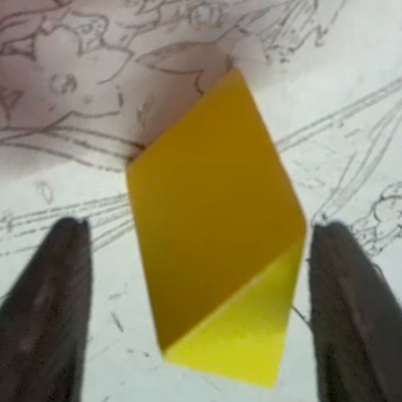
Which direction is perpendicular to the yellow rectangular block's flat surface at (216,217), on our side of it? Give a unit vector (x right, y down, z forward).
x=-0.59, y=-0.31, z=-0.75
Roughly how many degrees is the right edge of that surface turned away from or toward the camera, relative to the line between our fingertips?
36 deg toward.
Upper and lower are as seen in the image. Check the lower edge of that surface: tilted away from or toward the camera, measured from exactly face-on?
Toward.
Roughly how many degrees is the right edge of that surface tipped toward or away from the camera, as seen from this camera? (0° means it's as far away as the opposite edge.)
37 deg toward.
